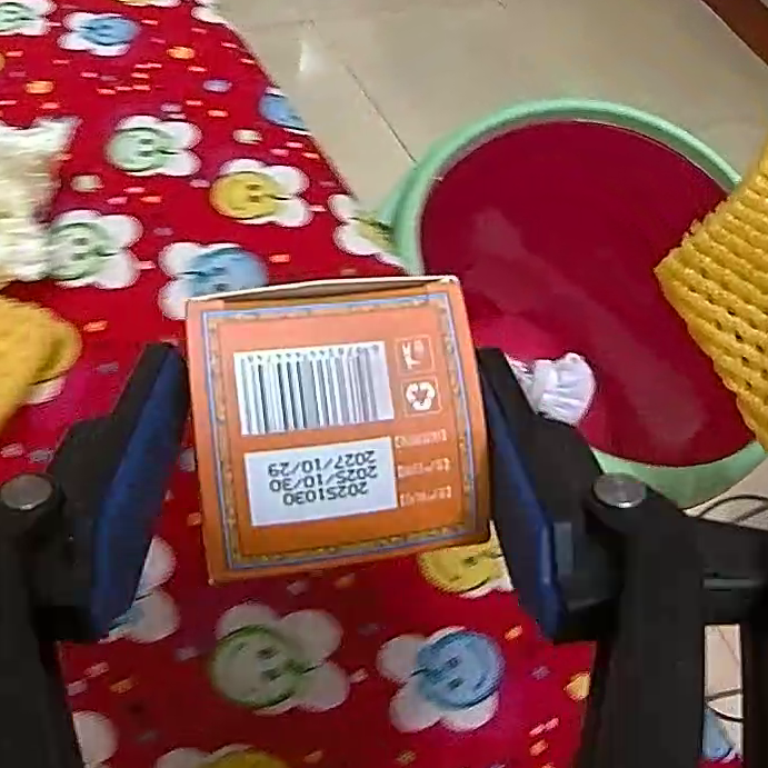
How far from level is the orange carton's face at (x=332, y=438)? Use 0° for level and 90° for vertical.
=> 21 degrees
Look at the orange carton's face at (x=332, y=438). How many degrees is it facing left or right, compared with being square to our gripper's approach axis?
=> Right by 6 degrees
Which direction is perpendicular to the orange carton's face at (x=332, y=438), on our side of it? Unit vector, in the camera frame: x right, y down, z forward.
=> (0.17, -0.11, -0.98)
